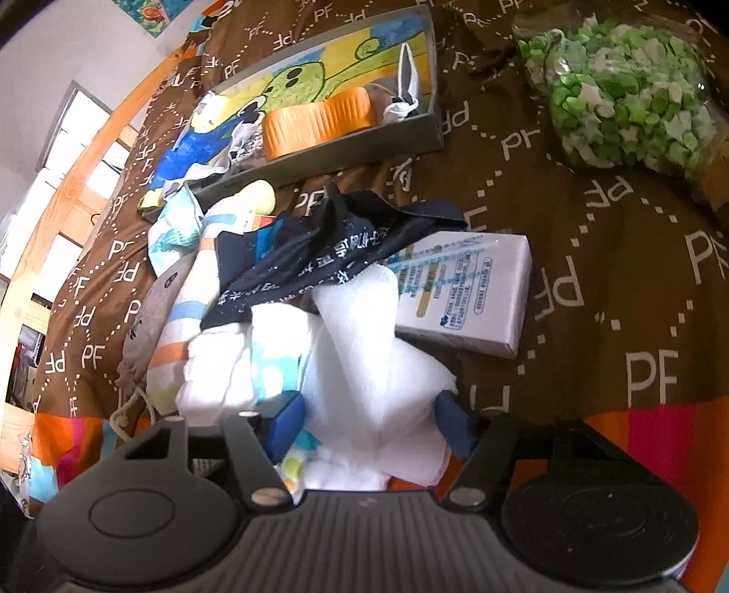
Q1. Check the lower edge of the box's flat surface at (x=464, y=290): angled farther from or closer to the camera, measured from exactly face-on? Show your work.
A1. Normal (right, down, forward): [-0.52, -0.34, -0.78]
Result: closer

